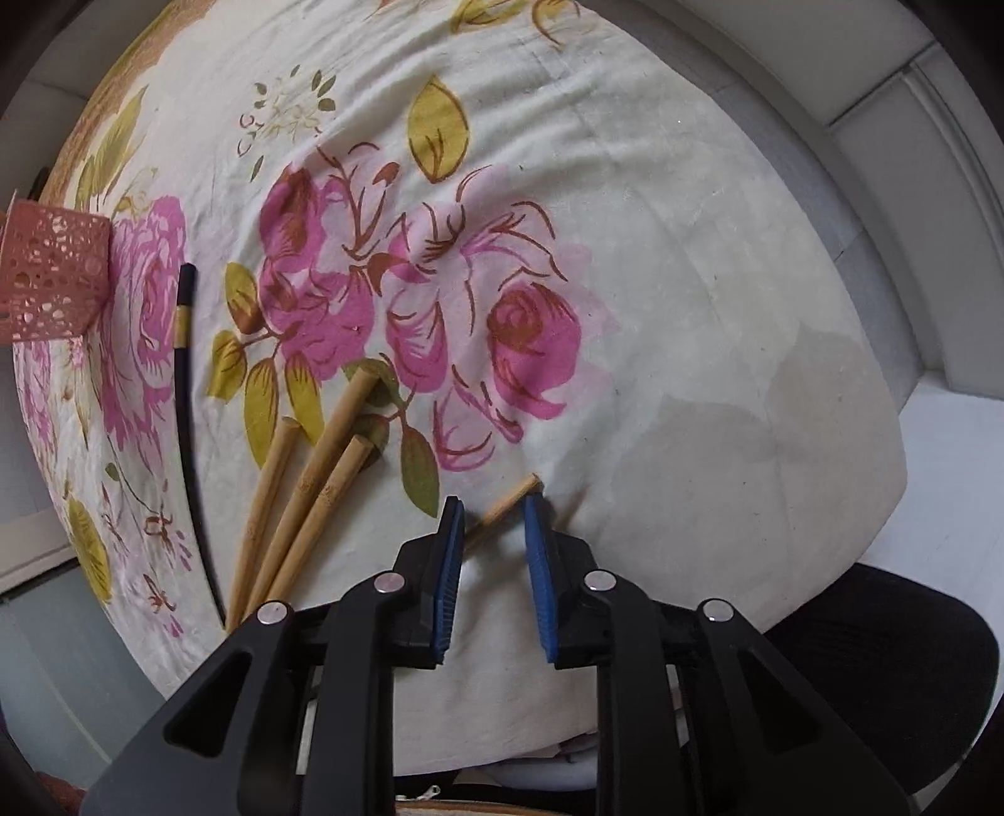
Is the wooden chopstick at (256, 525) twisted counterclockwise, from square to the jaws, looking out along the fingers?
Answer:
no
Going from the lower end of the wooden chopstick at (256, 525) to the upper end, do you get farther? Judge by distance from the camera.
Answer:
no
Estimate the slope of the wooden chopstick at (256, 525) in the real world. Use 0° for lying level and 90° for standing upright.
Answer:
2°
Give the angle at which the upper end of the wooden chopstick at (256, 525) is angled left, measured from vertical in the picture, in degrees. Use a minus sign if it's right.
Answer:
-15
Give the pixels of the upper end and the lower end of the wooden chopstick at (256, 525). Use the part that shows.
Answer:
(291, 417) and (233, 634)
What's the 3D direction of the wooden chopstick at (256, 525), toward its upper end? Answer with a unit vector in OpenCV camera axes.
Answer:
x=0.49, y=-0.86, z=-0.13
